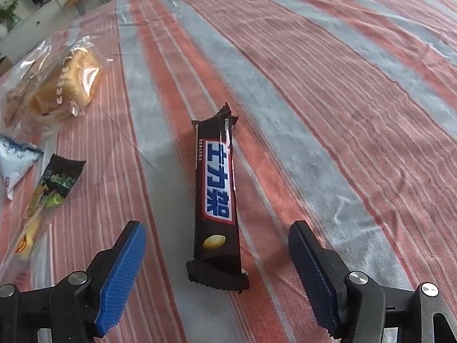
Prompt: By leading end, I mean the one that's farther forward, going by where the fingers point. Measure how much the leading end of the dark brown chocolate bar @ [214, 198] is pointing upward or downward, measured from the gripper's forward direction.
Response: Upward by 39°.

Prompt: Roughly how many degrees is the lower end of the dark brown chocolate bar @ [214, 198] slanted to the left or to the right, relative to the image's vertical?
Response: To the right by 1°.

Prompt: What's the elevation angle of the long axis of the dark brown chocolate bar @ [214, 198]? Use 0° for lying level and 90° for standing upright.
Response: 1°.

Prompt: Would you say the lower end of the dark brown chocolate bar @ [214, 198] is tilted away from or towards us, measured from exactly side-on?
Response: Towards us.

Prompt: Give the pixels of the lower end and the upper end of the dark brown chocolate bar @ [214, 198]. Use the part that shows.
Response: [215, 292] and [213, 103]

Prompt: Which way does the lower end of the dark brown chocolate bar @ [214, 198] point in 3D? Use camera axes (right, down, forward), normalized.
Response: [0.04, 0.84, -0.54]

